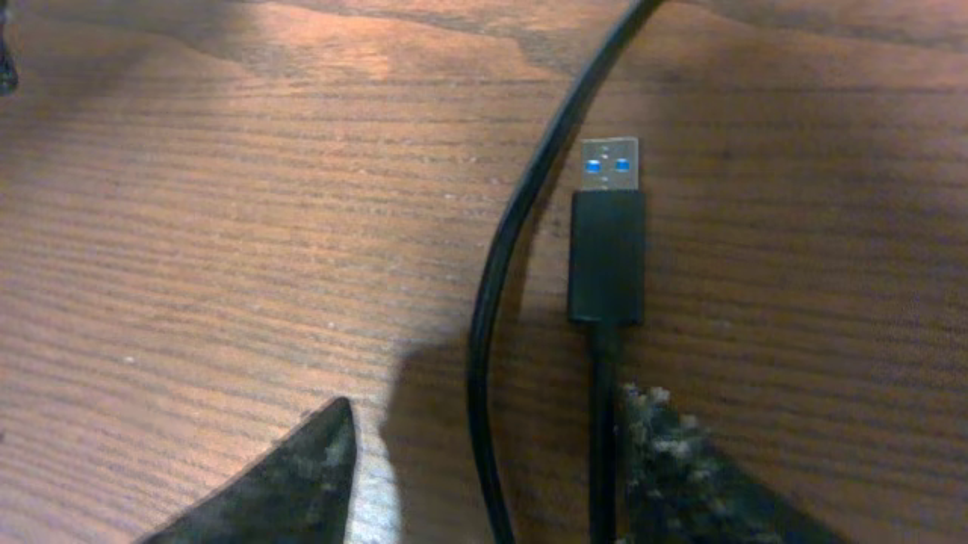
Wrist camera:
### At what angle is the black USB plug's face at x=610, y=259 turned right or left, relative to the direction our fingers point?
12° left

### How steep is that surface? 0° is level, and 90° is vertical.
3°

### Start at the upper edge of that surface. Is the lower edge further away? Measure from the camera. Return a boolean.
False

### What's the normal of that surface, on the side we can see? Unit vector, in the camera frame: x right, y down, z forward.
(-0.17, -0.19, -0.97)

